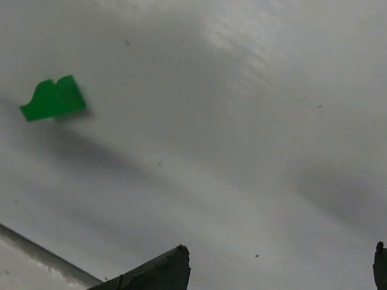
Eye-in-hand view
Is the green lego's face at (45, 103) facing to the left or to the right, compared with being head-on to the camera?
to the left
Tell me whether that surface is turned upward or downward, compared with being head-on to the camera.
downward
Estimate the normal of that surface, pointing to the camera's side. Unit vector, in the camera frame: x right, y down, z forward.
[-0.45, 0.31, -0.84]
